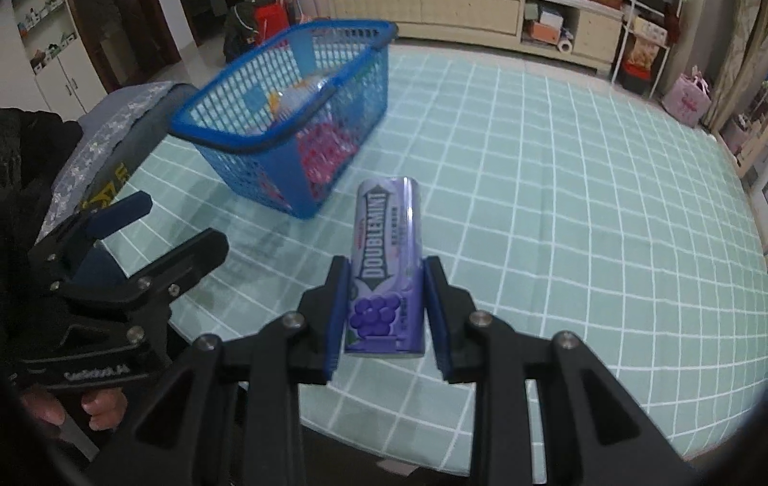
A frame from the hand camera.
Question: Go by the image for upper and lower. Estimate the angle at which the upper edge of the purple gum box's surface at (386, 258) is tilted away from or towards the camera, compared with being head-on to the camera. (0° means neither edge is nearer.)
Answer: away by 24 degrees

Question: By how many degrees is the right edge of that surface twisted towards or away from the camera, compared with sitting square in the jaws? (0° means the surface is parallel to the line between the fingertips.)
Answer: towards by 5 degrees

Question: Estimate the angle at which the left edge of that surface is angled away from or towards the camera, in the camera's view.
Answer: away by 5 degrees

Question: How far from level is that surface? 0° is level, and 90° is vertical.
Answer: 3 degrees

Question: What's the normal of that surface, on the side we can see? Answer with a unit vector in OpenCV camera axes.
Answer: (-0.09, -0.46, -0.89)

